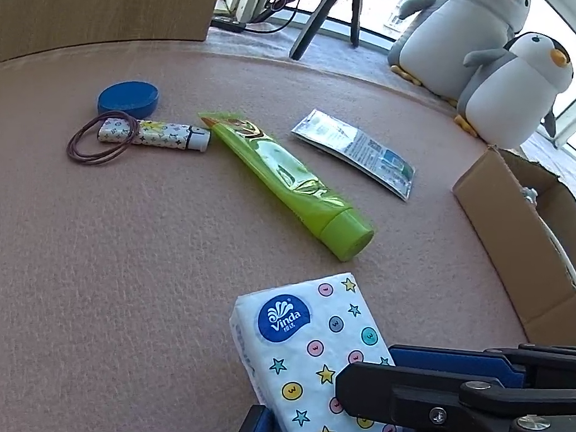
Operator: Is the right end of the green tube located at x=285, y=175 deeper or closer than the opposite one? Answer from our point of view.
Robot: Closer.
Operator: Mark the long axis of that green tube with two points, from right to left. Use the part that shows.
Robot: x=361, y=250 and x=207, y=105
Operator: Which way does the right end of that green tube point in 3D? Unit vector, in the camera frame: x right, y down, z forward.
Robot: (0.62, 0.65, -0.45)
